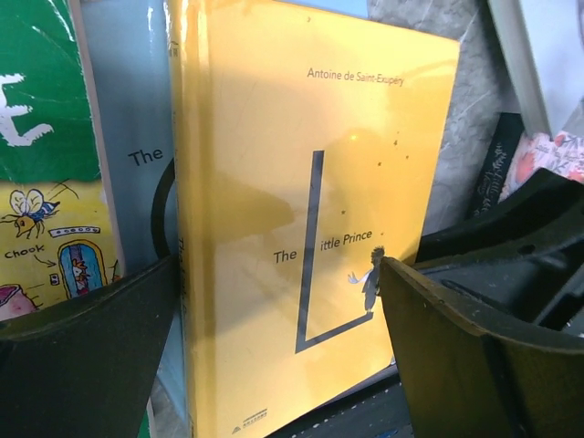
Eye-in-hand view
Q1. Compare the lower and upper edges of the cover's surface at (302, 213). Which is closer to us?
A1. the upper edge

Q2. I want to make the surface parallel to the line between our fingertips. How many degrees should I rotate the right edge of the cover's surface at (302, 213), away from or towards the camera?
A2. turn it 36 degrees towards the camera

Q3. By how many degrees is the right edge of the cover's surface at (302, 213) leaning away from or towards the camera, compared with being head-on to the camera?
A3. 39 degrees away from the camera

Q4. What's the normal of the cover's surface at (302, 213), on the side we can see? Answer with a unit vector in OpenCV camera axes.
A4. [0.57, 0.32, -0.75]

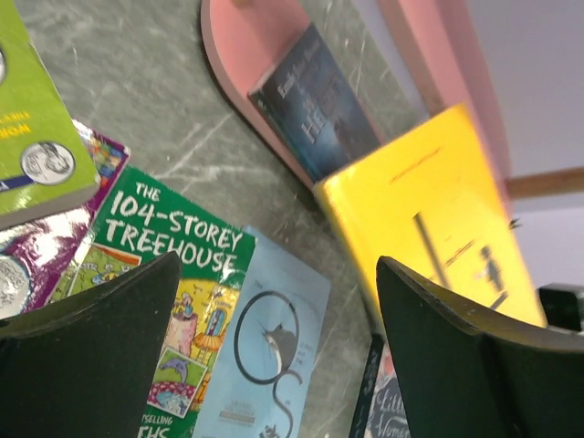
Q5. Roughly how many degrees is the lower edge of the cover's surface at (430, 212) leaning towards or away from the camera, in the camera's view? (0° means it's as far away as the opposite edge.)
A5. 6 degrees towards the camera

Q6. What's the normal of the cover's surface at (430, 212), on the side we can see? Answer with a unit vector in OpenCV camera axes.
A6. [0.45, -0.06, -0.89]

